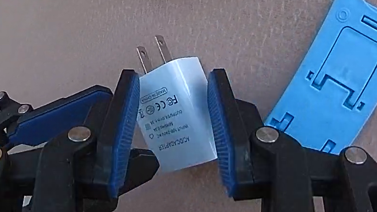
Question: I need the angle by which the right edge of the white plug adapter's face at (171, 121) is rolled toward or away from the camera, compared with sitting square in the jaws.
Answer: toward the camera by 29 degrees

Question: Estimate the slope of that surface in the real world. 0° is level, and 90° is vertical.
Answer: 6 degrees

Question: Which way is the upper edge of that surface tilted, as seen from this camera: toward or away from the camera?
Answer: toward the camera

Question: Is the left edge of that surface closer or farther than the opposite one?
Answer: farther

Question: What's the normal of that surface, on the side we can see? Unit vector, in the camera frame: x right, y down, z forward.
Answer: (-0.44, 0.24, -0.86)

